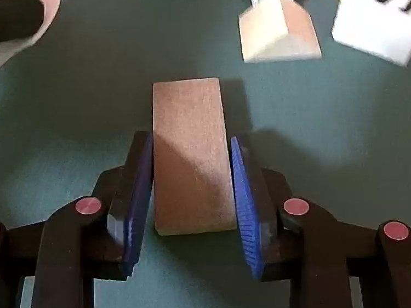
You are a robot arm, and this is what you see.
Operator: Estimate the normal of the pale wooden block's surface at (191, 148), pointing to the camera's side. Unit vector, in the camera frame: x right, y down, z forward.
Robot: (-0.03, -0.39, -0.92)
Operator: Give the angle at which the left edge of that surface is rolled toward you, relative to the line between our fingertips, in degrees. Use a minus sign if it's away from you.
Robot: -4
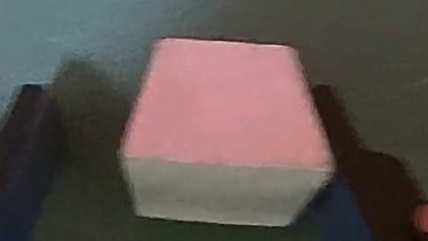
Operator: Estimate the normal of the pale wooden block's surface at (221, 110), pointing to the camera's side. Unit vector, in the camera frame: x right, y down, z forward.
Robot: (0.04, -0.71, -0.71)
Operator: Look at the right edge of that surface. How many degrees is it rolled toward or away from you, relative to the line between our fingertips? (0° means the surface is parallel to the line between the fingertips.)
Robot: 0 degrees.
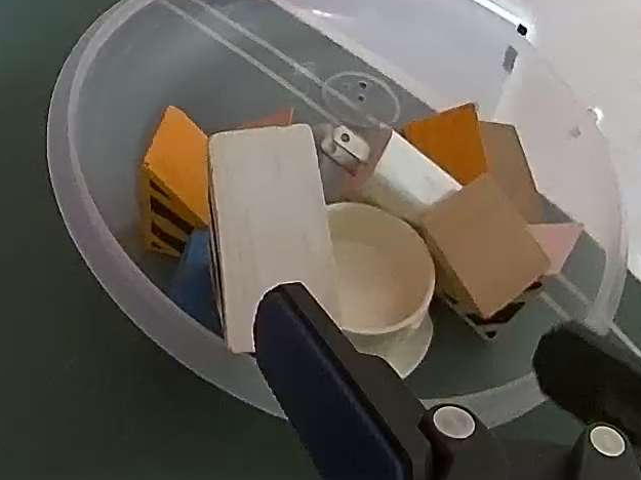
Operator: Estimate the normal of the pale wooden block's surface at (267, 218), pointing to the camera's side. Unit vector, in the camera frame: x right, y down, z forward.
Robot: (0.32, -0.26, -0.91)
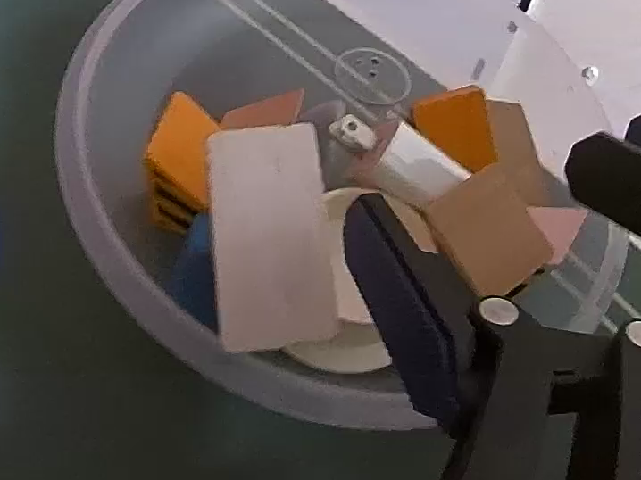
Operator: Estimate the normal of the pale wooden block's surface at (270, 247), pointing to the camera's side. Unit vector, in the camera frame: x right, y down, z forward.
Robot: (0.29, -0.12, -0.95)
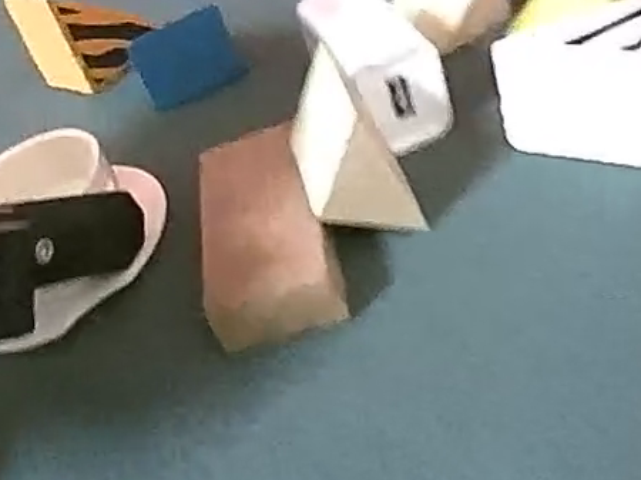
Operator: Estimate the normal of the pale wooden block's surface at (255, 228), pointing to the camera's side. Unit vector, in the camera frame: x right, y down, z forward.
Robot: (-0.30, -0.70, -0.65)
